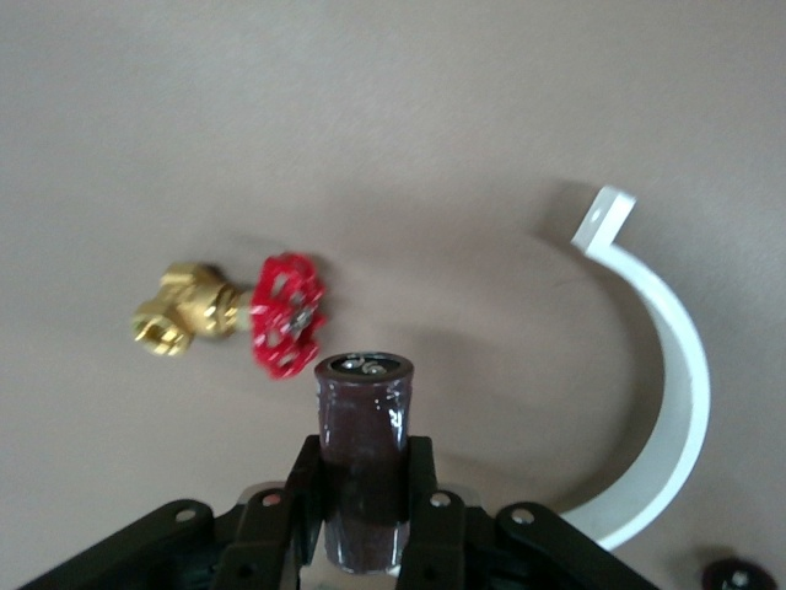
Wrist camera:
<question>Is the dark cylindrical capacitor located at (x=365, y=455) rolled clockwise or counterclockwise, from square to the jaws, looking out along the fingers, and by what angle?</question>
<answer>CW by 2°</answer>
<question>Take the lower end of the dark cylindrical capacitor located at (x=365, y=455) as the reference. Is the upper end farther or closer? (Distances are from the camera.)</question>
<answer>closer</answer>
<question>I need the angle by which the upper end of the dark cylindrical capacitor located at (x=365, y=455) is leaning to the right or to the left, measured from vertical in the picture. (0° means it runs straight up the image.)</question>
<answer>right by 1°</answer>
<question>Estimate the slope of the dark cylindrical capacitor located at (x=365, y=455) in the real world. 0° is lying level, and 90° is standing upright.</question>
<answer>6°</answer>
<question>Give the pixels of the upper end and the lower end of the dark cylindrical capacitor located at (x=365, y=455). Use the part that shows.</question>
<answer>(x=367, y=352) and (x=364, y=573)</answer>
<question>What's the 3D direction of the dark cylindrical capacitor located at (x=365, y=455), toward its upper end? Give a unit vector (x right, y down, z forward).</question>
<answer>x=0.02, y=-0.99, z=-0.14</answer>
